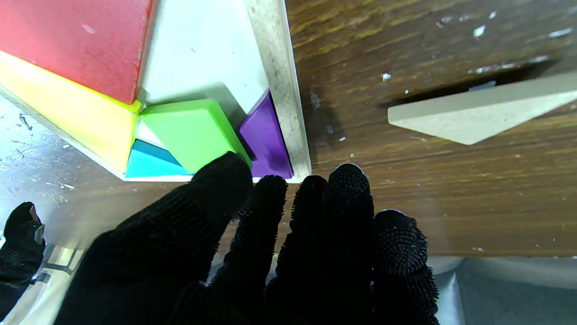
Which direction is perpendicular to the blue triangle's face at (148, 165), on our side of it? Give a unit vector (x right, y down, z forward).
[-0.17, 0.79, -0.58]

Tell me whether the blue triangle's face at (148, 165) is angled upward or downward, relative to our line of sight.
Down

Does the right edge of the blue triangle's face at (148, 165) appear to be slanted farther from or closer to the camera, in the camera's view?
Closer

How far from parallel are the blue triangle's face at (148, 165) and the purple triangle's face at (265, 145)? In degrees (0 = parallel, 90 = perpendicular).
4°

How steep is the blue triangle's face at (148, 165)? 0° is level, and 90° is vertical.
4°

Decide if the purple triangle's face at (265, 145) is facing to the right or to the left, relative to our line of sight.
Left

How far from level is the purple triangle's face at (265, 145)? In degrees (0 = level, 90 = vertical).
2°

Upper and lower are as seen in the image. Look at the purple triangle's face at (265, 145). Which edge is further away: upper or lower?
Lower

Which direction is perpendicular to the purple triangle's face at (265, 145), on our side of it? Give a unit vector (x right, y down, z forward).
[-0.11, 0.82, -0.56]

